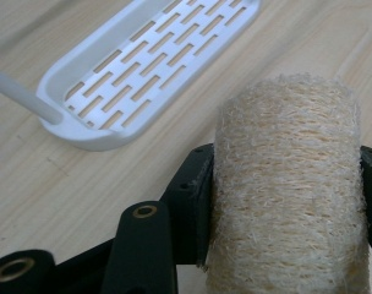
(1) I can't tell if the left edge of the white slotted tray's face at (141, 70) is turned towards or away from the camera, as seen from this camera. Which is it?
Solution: Away.
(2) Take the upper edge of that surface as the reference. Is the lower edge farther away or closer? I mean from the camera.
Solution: Closer.
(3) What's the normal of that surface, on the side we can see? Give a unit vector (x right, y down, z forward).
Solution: [-0.26, -0.37, -0.89]
